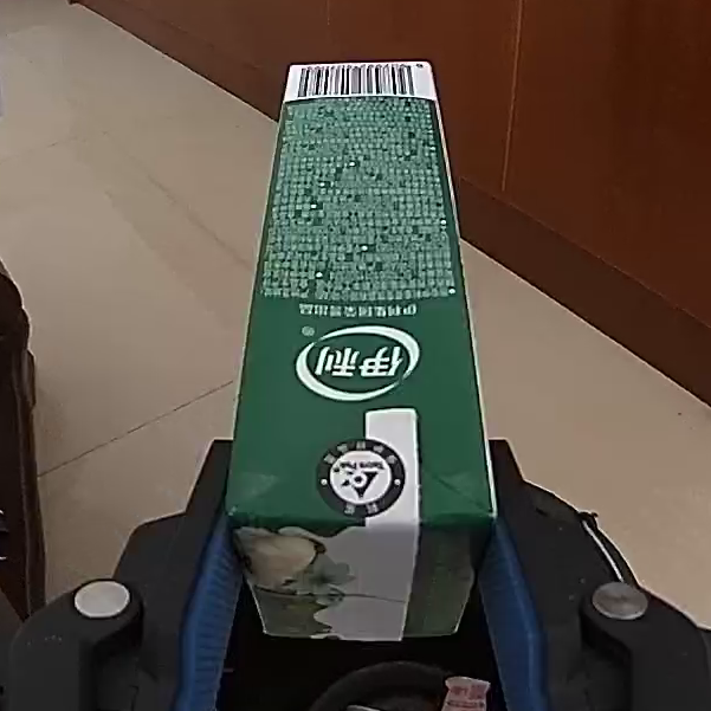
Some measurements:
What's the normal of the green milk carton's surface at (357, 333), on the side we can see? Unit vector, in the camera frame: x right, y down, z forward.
[-0.02, -0.62, -0.78]
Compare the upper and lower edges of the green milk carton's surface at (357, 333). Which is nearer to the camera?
Lower
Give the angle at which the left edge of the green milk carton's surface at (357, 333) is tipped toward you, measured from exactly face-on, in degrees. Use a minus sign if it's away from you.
-1
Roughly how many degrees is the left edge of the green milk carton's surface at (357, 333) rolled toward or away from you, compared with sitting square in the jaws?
Away by 1°
